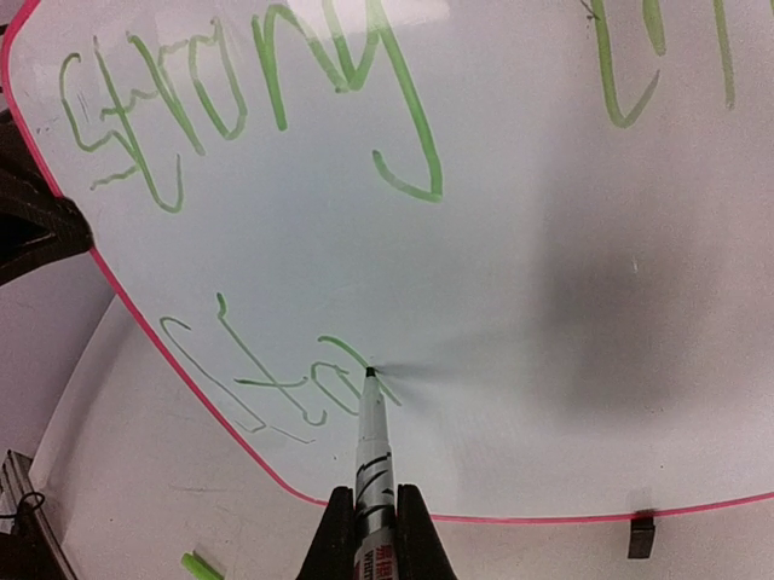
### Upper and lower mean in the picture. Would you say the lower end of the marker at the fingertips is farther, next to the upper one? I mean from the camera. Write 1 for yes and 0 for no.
0

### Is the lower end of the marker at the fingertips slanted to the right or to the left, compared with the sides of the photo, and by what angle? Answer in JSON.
{"direction": "right", "degrees": 1}

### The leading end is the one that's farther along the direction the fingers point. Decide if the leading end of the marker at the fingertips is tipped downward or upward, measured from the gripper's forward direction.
down

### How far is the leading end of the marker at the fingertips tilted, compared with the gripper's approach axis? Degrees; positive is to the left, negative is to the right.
1

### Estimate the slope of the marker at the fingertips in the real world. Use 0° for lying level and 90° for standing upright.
38°

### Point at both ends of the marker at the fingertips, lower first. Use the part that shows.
(375, 579) and (373, 367)

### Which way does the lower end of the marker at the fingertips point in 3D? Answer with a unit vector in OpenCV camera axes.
x=0.04, y=0.24, z=-0.97

